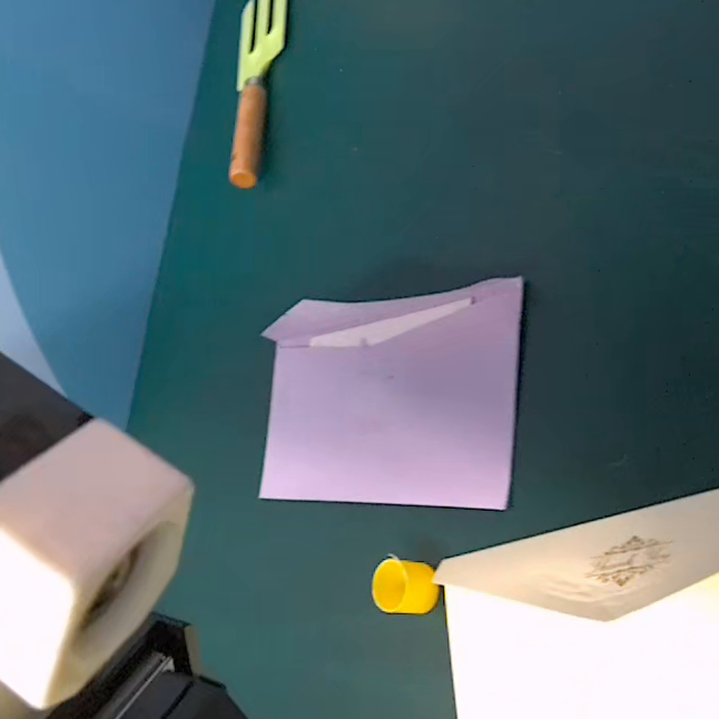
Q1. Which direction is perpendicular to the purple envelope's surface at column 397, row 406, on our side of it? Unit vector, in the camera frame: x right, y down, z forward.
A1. [-0.75, -0.23, -0.63]

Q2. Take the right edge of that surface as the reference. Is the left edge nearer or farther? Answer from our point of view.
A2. farther

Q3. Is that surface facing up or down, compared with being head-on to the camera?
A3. up

